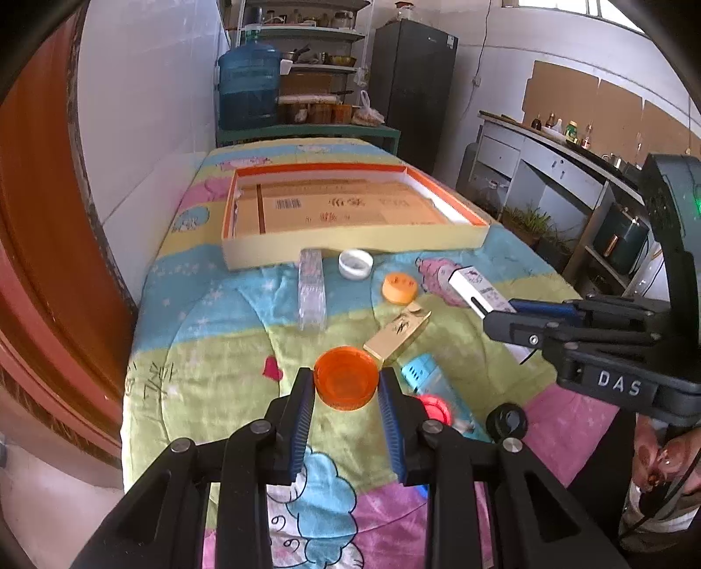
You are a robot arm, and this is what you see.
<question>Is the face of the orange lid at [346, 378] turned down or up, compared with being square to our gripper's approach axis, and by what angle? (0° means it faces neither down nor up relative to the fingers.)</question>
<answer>Up by 40 deg.</answer>
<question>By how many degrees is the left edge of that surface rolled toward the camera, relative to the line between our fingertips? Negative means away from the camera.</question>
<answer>-1</answer>
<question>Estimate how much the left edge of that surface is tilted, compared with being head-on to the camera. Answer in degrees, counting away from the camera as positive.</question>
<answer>0</answer>
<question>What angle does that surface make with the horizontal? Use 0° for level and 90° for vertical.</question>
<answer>21 deg.</answer>
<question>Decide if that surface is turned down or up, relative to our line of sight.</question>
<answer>Up.</answer>
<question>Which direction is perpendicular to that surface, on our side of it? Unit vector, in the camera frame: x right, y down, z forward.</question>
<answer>[0.01, -0.49, -0.87]</answer>
